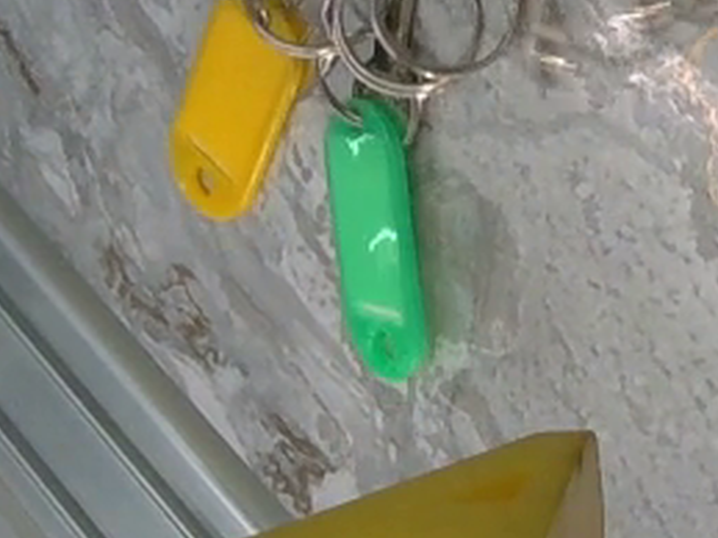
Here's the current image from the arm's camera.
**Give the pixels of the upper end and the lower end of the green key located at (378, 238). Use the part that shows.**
(360, 94) and (396, 384)

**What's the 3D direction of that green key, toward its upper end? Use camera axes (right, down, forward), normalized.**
(-0.14, -0.95, -0.27)

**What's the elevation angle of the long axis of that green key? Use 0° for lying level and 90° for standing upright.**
1°

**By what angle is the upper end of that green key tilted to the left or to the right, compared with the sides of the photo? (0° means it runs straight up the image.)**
7° left

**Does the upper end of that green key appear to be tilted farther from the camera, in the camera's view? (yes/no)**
No

